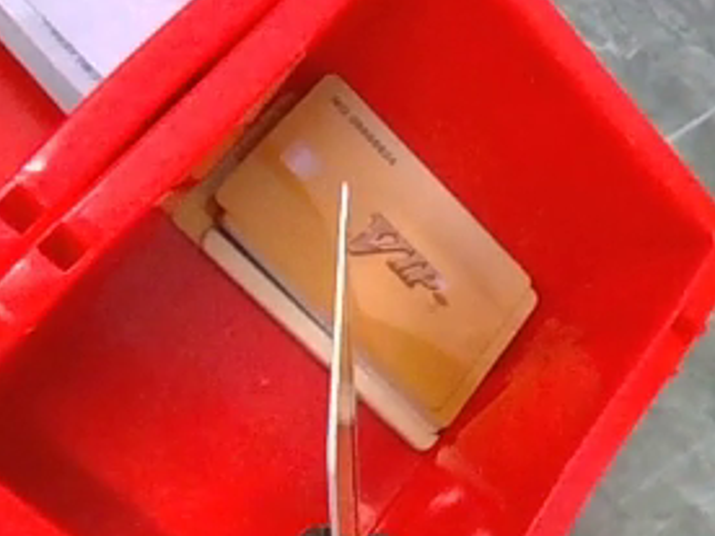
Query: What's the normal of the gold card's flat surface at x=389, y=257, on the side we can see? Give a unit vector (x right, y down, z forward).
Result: (0.39, -0.20, -0.90)
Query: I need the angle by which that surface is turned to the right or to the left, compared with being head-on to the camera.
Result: to the right by 25°
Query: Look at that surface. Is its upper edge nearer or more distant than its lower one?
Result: more distant
